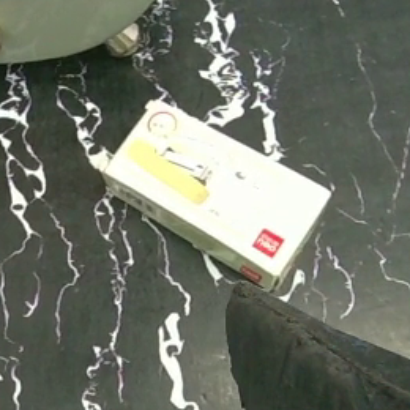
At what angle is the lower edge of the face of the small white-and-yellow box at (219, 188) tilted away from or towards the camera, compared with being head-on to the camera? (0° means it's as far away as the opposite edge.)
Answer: 20 degrees towards the camera
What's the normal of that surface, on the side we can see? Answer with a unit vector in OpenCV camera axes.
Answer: (0.01, -0.31, -0.95)
